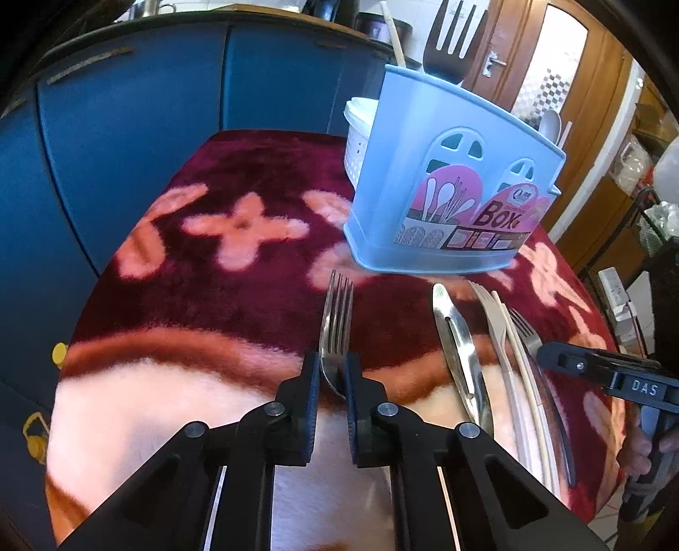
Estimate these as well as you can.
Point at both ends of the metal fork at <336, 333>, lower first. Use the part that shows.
<329, 396> and <342, 270>
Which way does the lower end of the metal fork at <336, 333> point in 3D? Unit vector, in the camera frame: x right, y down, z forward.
x=-0.07, y=0.64, z=-0.77
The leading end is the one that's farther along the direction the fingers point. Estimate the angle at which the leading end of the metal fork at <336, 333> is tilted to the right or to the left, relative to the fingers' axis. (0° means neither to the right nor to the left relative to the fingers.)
6° right.
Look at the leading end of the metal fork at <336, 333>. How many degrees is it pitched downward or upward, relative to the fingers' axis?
28° up.
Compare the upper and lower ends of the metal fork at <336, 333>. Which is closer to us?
Lower.
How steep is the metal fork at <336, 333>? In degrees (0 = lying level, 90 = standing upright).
4°.
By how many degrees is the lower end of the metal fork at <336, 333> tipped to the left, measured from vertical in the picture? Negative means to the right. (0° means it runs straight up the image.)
6
